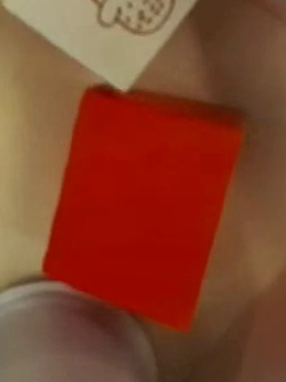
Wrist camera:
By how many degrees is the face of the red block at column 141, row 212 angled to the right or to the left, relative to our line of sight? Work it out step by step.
Normal (right, down, forward): x=0.03, y=0.19, z=-0.98
Result: To the right by 2 degrees.
